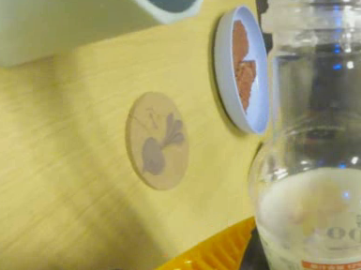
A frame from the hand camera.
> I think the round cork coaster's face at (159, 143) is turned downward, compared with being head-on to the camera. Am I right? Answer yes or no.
no
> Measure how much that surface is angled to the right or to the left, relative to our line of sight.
to the right by 57 deg
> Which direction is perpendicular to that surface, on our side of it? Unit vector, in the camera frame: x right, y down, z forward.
[0.87, -0.14, -0.47]
